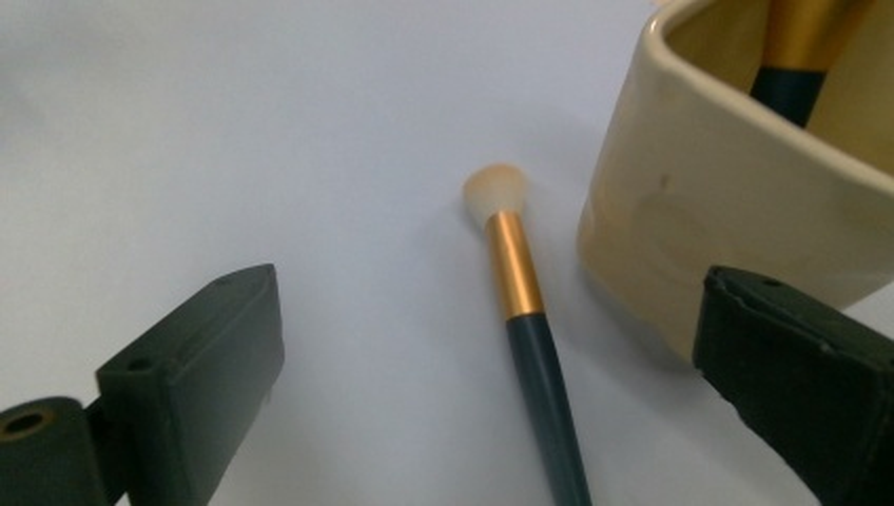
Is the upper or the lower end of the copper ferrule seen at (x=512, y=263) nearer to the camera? Lower
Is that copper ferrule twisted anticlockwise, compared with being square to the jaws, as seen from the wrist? Yes
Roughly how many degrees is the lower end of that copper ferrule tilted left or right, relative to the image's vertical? 14° right
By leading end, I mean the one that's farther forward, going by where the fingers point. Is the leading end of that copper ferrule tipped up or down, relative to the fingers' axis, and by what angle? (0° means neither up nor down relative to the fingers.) 47° up
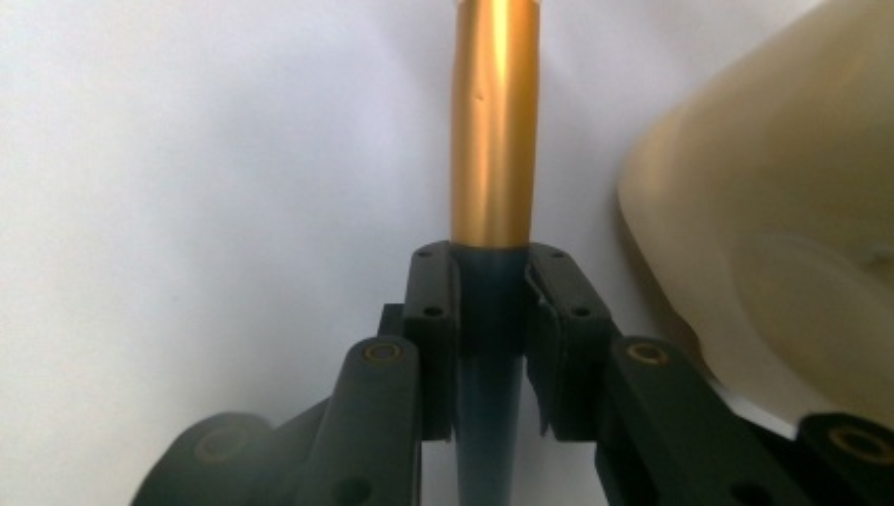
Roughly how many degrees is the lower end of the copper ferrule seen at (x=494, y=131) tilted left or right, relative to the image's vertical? 1° left
